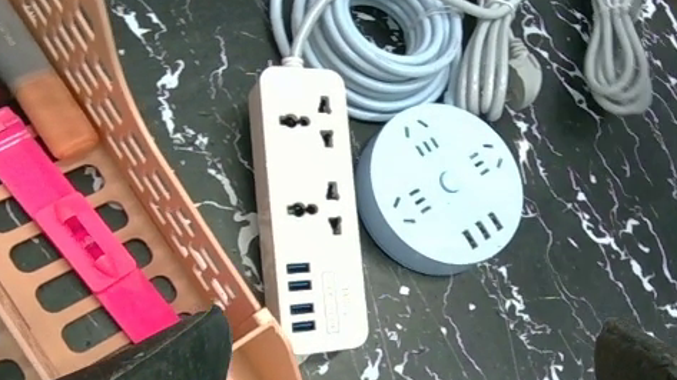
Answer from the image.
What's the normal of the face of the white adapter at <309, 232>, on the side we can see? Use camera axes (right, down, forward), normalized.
(0.32, -0.21, -0.93)
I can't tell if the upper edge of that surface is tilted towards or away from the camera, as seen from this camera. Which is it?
Away from the camera
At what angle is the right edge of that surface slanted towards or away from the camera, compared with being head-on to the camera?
Away from the camera by 16°
